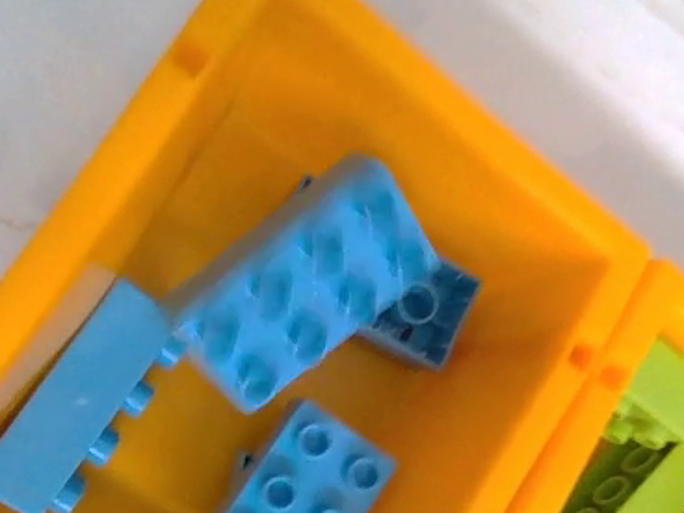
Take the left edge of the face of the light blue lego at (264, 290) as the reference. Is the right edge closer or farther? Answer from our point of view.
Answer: farther
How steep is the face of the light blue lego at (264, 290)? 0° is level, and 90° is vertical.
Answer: 10 degrees
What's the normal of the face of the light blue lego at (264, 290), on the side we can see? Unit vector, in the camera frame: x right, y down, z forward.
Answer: (0.28, 0.01, -0.96)
